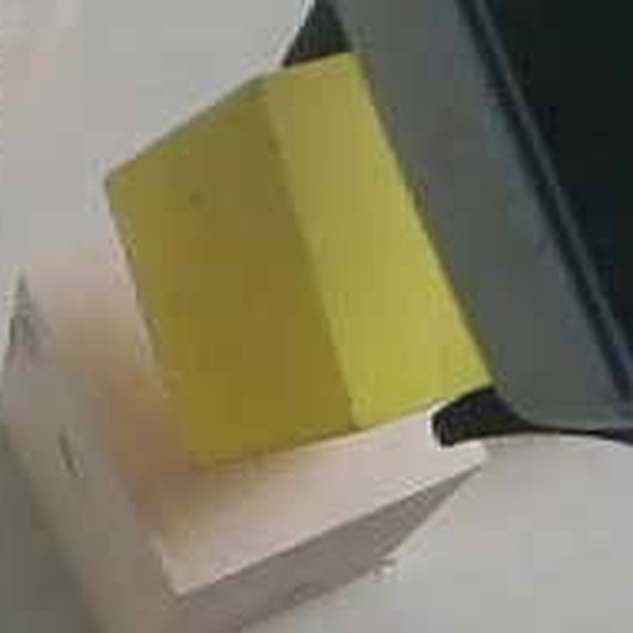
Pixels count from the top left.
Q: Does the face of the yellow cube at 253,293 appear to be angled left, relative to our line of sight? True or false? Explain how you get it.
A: Normal (right, down, forward): (-0.75, 0.33, -0.58)
Result: True
